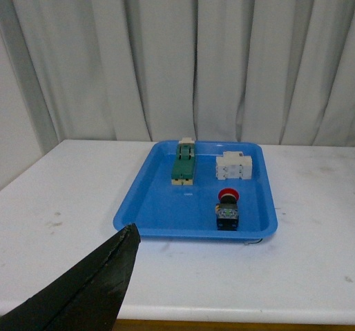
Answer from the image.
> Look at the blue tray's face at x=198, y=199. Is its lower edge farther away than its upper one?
no
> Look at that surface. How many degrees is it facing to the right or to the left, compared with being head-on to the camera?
3 degrees left
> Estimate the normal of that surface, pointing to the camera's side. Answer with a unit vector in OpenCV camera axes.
x=-0.07, y=-0.86, z=-0.51
